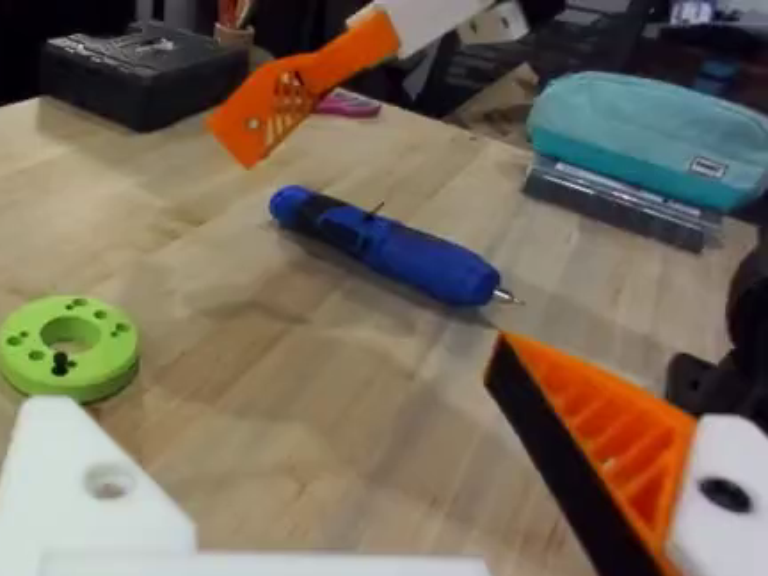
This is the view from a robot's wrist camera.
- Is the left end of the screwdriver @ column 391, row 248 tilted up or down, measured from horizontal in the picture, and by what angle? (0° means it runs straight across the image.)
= up by 23 deg
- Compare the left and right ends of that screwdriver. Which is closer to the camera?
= the right end
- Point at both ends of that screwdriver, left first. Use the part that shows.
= column 272, row 197 and column 520, row 305
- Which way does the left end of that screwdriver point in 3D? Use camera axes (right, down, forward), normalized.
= [-0.87, -0.43, 0.24]
